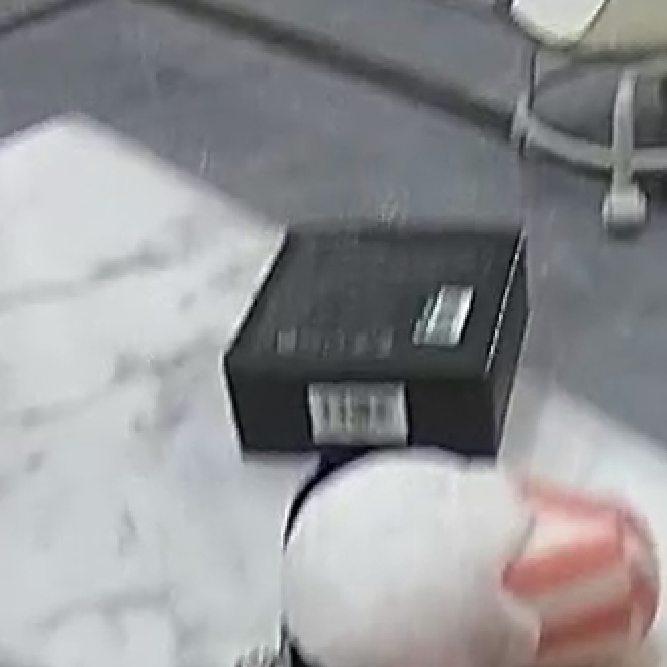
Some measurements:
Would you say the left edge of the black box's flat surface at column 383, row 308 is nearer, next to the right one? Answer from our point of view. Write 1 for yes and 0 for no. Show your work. Normal (right, down, forward): (-0.13, -0.82, -0.56)
Result: 0
